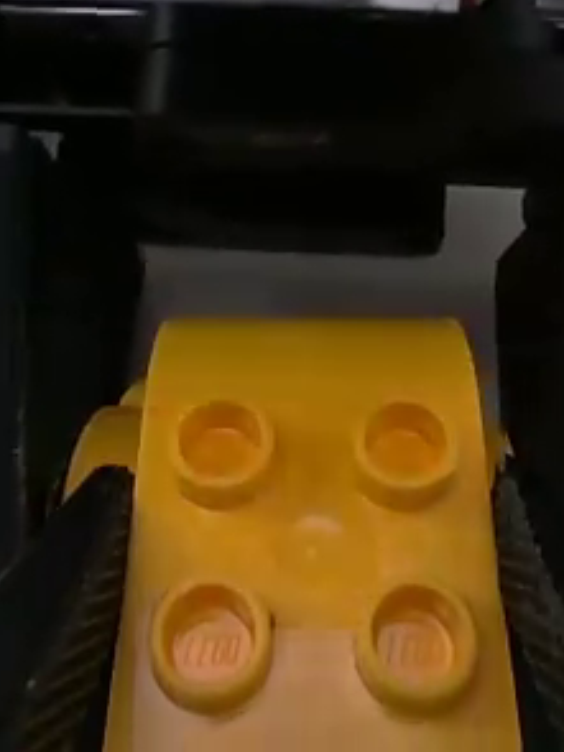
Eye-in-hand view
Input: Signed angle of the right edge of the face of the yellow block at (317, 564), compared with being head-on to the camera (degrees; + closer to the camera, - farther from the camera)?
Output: -3
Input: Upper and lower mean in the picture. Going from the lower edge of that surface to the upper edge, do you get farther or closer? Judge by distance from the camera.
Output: Farther.
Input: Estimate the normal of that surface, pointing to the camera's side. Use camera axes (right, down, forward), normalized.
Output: x=0.01, y=-0.51, z=-0.86
